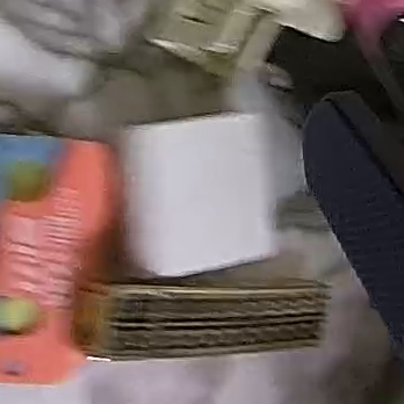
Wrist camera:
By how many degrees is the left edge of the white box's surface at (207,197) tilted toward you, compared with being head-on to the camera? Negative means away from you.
22
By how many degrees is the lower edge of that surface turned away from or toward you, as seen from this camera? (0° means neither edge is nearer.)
away by 3 deg
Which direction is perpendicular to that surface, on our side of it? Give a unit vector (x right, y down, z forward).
x=0.37, y=0.06, z=-0.93
